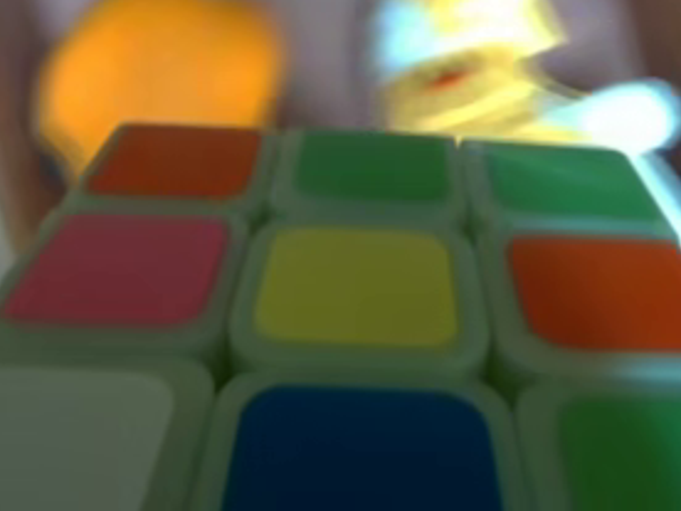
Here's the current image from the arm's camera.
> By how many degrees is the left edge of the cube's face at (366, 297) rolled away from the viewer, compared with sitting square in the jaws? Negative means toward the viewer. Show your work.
Normal (right, down, forward): (0.02, -0.77, -0.64)
Line between the fingertips: (1.00, 0.01, -0.02)
Result: -1
